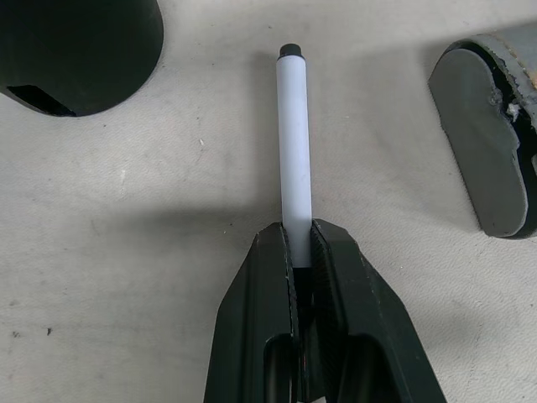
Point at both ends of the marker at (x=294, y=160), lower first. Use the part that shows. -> (x=300, y=267) and (x=288, y=44)
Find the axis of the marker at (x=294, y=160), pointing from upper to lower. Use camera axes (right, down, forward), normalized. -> x=0.03, y=0.97, z=-0.25
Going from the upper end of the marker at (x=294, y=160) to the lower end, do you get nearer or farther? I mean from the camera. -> nearer
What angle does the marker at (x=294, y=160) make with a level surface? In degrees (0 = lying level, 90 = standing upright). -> 2 degrees
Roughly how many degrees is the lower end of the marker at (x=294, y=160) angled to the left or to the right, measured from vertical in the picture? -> right by 3 degrees
